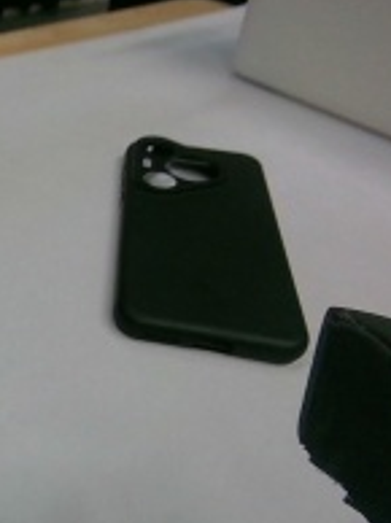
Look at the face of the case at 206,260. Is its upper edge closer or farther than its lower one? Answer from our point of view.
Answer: Farther
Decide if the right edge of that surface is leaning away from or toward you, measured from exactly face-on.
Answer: Away
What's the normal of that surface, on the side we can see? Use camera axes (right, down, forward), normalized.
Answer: [0.27, -0.77, -0.57]
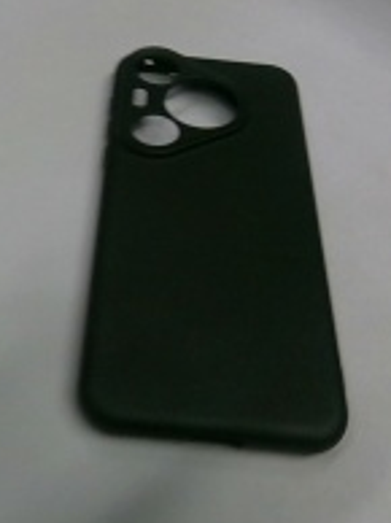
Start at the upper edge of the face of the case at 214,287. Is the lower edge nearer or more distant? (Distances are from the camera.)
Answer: Nearer
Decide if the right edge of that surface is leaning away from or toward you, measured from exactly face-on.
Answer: Away
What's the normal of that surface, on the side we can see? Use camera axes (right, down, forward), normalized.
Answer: [0.20, -0.54, -0.82]
